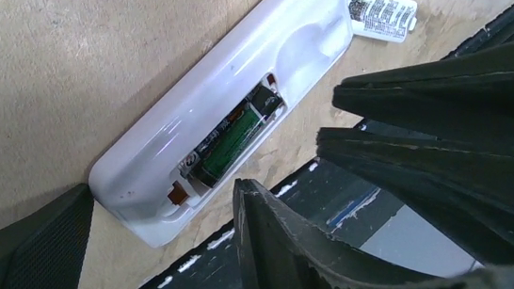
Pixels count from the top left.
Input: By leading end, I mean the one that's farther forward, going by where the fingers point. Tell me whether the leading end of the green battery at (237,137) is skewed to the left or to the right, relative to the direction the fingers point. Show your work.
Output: Ends: upper (272,90); lower (202,182)
Axis, lower to upper (right, down, forward): [0.60, -0.80, 0.10]
Fingers: [-0.11, -0.79, 0.61]
Result: To the right.
